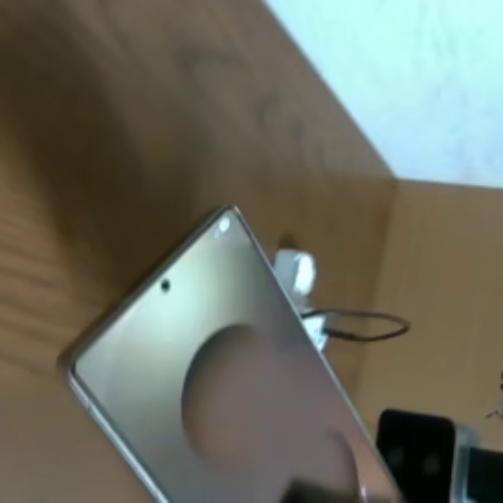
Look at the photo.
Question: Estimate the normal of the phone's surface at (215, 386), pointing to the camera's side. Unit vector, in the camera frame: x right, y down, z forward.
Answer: [0.70, -0.05, -0.71]

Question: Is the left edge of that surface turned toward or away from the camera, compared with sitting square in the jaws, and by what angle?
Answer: 40 degrees toward.

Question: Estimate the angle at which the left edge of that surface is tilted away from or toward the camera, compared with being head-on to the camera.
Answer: 41 degrees toward.

